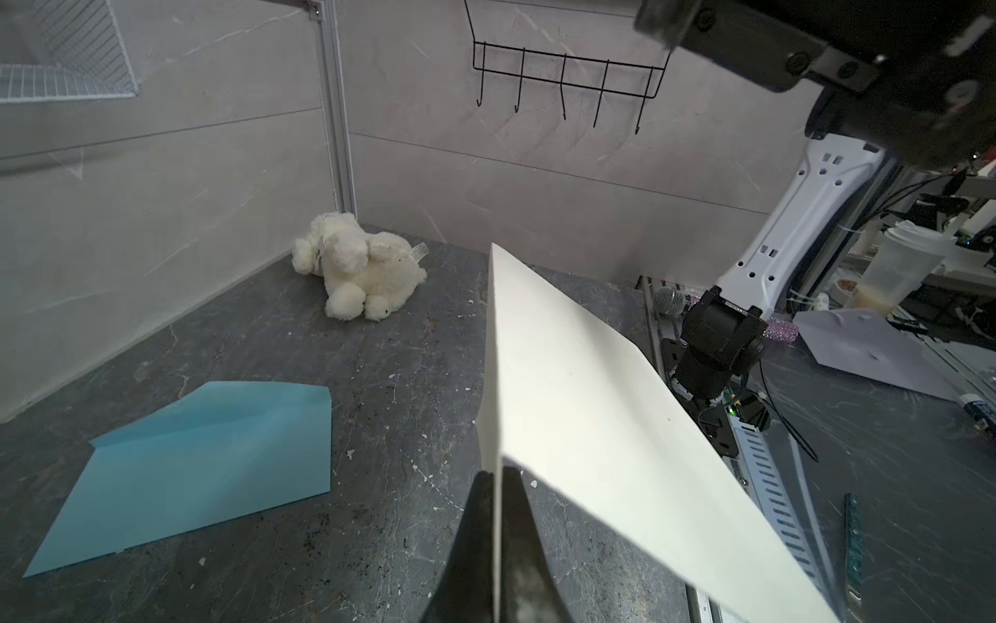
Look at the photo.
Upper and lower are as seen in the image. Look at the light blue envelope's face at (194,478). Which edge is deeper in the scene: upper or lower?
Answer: the upper edge
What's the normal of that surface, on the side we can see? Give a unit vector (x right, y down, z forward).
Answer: [0.11, -0.80, -0.58]
